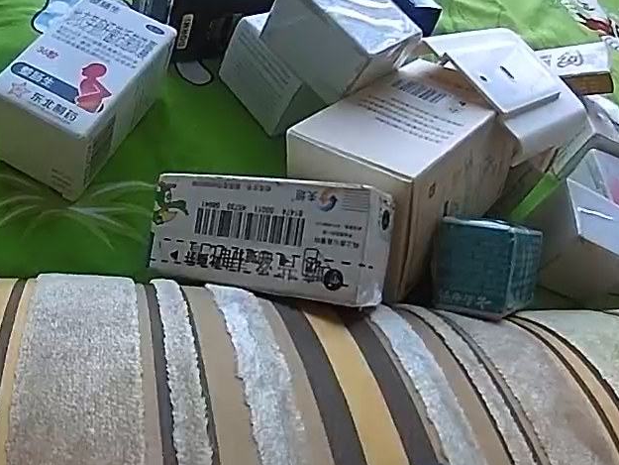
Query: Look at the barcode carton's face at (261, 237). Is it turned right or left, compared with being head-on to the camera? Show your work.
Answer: Normal (right, down, forward): [-0.37, -0.17, -0.91]
Result: Left.
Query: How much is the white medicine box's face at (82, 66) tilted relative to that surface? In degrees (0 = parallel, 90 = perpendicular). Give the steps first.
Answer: Normal (right, down, forward): [0.37, -0.48, -0.79]
Other normal: [-0.37, -0.17, -0.91]
Result: 48°.
